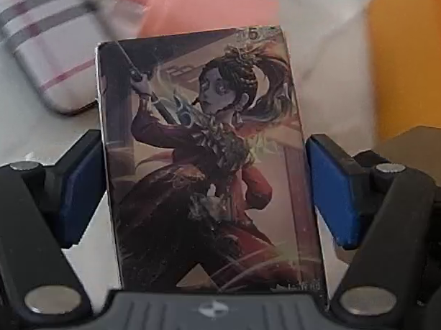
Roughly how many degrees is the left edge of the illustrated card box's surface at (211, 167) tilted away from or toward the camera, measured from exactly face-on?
toward by 4°
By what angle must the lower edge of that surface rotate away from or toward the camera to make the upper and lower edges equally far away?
turn it away from the camera by 10°
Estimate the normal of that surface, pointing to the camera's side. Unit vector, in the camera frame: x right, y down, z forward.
[0.09, -0.17, -0.98]
